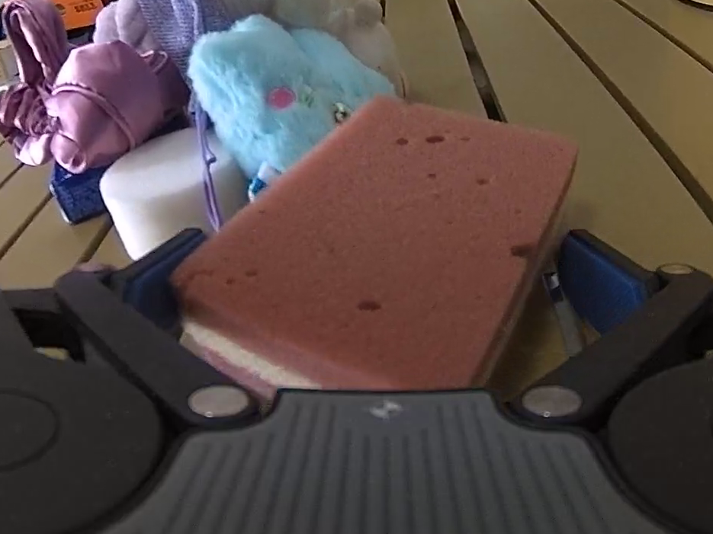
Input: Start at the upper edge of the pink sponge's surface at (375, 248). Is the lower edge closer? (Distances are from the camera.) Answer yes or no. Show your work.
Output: Normal (right, down, forward): x=-0.05, y=-0.70, z=-0.72
Result: yes
